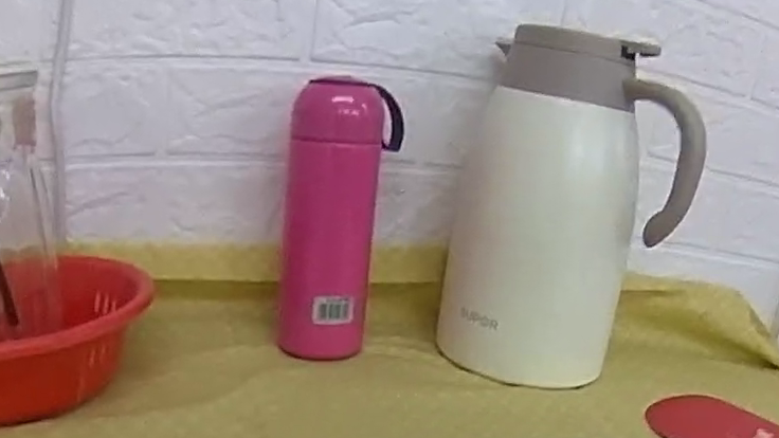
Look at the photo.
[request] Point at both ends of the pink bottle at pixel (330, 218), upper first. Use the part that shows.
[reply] (346, 77) and (316, 360)
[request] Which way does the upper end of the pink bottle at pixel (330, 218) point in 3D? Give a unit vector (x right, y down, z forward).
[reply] [0.12, -0.98, -0.13]
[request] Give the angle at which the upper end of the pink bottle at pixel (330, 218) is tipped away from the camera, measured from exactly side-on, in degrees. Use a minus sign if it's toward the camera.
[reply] -8
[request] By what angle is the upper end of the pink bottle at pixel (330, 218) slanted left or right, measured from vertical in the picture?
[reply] Right by 6°
